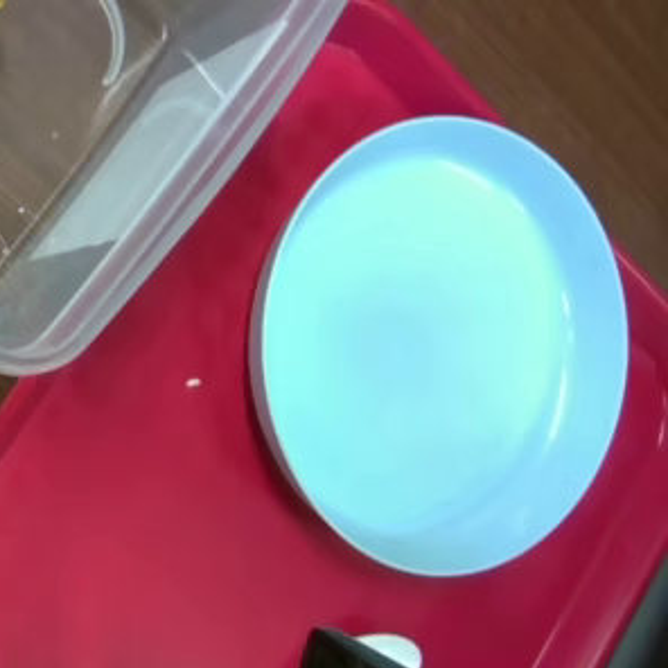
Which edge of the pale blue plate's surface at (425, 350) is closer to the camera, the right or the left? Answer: The left edge
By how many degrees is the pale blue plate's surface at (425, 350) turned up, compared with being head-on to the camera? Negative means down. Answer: 3
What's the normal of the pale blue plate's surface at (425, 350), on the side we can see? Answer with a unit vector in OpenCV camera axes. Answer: [0.66, -0.06, -0.75]
